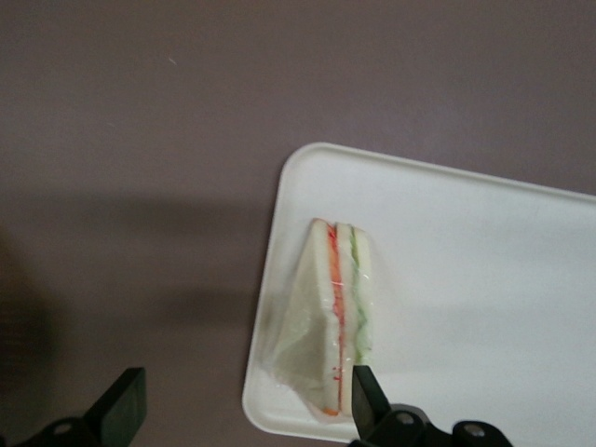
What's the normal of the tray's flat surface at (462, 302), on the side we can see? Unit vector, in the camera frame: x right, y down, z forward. (0.04, 0.12, -0.99)
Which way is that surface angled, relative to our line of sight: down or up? down
